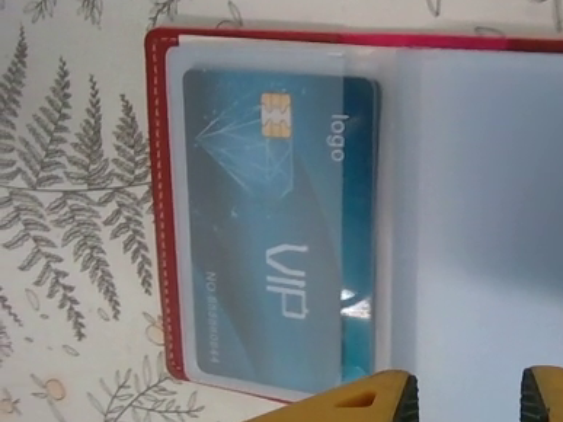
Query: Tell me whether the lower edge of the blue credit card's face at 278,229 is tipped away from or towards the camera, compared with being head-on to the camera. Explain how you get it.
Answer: Normal (right, down, forward): [-0.54, 0.21, -0.81]
Result: away from the camera
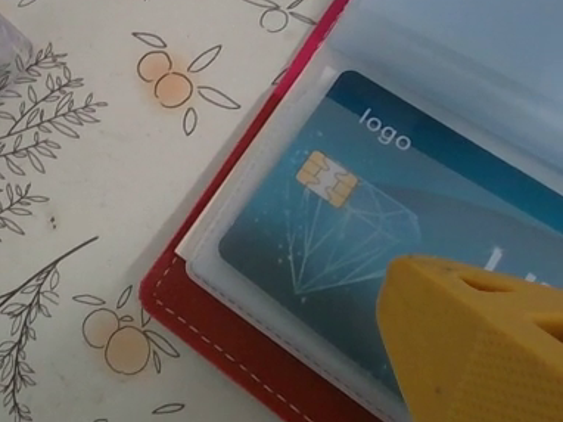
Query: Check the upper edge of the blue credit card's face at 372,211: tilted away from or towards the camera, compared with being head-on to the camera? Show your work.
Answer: Normal (right, down, forward): [0.15, -0.14, -0.98]
Result: away from the camera
